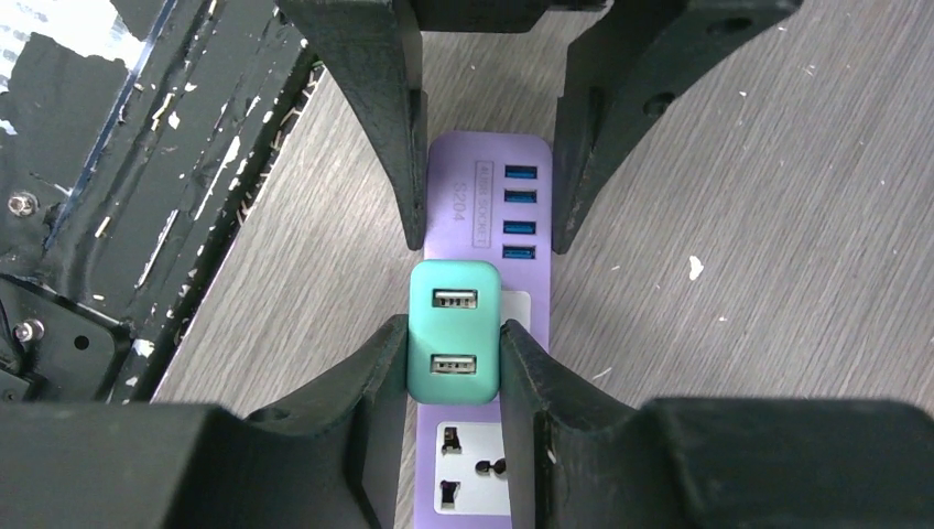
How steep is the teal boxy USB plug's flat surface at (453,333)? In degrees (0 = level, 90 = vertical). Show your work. Normal (right, down, forward): x=0.04, y=-0.16, z=-0.99
Up: x=0.04, y=0.02, z=-1.00
Result: 10°
